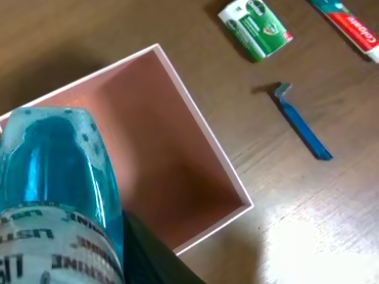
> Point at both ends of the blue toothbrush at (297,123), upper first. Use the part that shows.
(271,88) and (327,161)
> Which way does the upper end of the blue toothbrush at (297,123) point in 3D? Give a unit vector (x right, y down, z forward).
x=-0.55, y=-0.82, z=-0.15
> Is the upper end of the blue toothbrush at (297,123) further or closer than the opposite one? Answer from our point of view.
closer
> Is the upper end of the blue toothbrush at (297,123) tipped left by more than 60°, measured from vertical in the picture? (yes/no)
no
